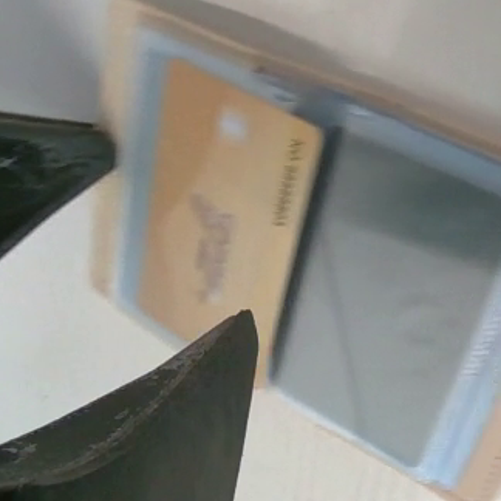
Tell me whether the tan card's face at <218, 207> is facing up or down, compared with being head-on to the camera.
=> down
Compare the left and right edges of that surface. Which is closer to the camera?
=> the right edge
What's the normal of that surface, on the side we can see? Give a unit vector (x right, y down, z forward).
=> x=-0.66, y=0.27, z=-0.70
